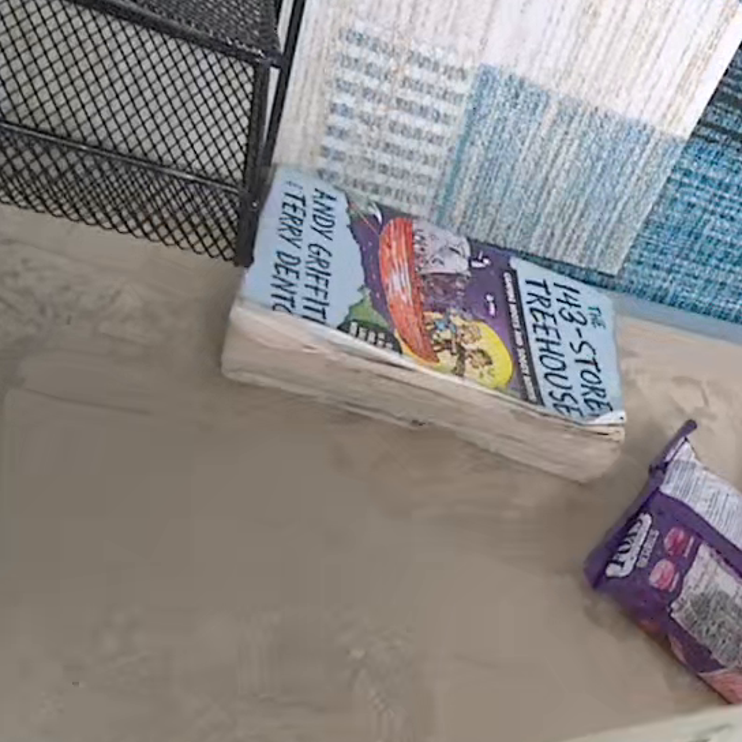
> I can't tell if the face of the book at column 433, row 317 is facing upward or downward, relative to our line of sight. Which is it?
Up
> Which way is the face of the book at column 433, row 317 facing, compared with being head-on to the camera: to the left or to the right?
Right
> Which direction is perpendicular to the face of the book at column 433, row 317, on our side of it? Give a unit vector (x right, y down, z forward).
(0.24, -0.70, -0.67)
